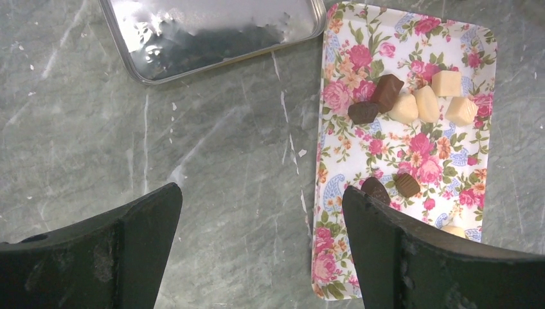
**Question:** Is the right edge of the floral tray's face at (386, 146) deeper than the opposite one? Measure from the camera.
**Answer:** yes

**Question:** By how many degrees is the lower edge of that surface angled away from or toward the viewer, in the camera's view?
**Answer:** 3 deg away

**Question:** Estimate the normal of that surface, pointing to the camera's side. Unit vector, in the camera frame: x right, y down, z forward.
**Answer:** x=0.24, y=0.06, z=-0.97

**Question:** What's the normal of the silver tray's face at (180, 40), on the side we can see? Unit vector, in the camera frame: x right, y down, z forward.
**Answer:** x=0.24, y=-0.02, z=-0.97

